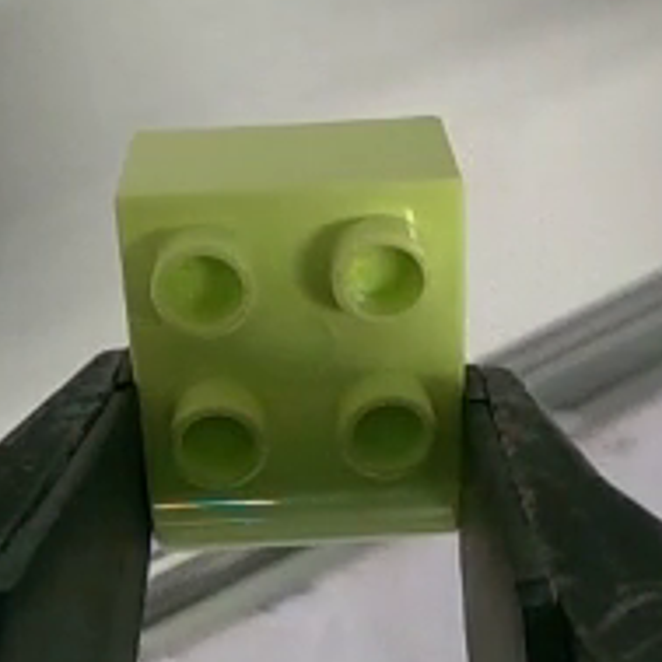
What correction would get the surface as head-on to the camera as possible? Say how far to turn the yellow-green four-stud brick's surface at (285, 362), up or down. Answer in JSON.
{"turn": "up", "degrees": 27}
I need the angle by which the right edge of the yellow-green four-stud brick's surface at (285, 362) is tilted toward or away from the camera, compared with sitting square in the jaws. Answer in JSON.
{"direction": "away", "degrees": 4}
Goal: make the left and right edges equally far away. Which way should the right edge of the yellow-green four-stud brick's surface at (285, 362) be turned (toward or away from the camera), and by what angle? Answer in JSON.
{"turn": "toward", "degrees": 1}
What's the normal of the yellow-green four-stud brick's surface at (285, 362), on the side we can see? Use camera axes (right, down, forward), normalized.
x=0.04, y=0.44, z=-0.90
